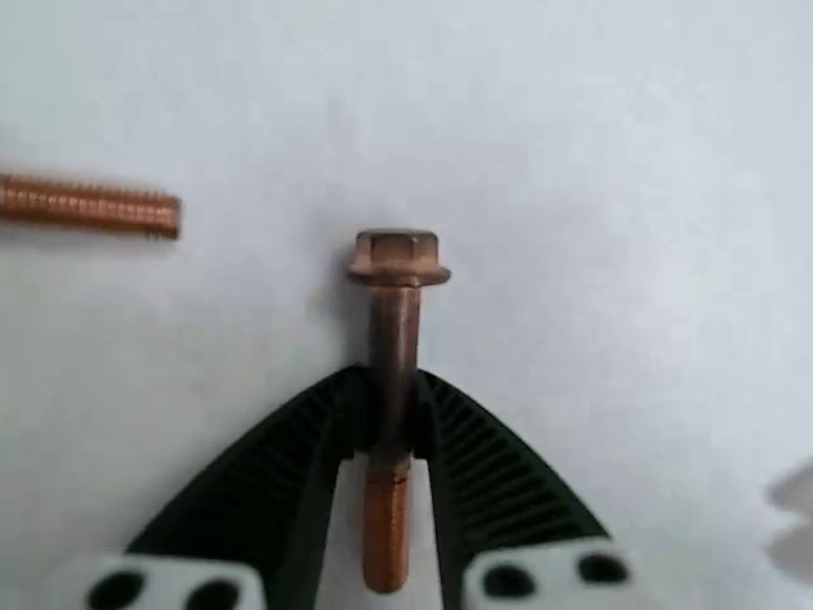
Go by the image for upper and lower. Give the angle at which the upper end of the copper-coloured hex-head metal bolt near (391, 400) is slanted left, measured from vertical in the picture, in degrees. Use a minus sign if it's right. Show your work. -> Ends: upper (398, 229); lower (382, 591)
Result: -3
